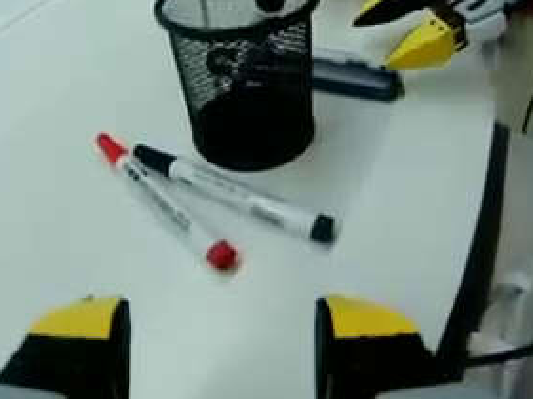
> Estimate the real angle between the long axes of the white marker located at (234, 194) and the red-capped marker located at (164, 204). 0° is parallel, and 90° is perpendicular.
15°
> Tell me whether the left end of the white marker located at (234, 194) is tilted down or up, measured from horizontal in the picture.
up
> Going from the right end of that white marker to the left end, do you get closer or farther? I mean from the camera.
farther
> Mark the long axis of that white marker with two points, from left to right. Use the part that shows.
(135, 149) and (334, 236)
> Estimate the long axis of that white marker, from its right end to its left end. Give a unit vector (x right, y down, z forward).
(-0.87, -0.37, 0.33)
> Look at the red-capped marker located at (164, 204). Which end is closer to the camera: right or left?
right
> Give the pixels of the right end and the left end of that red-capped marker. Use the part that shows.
(233, 269) and (98, 135)
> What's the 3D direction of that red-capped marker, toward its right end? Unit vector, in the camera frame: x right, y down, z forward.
(0.72, 0.55, -0.43)
